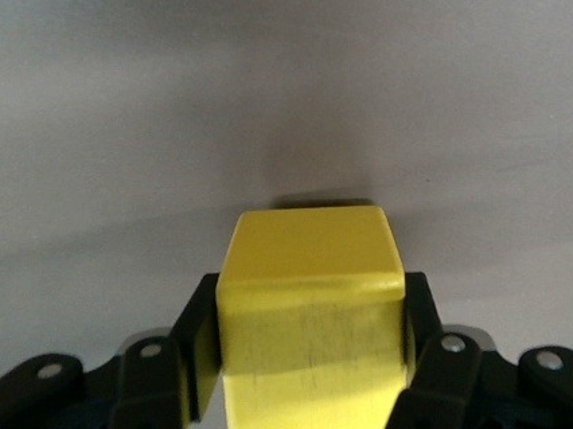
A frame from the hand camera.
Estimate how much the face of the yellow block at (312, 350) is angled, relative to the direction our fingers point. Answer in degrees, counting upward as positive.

-4

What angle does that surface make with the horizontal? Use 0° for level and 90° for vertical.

9°

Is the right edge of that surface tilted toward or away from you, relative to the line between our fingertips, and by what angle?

away by 4°

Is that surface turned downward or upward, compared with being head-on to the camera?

down

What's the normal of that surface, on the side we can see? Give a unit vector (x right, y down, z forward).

(-0.04, 0.37, -0.93)

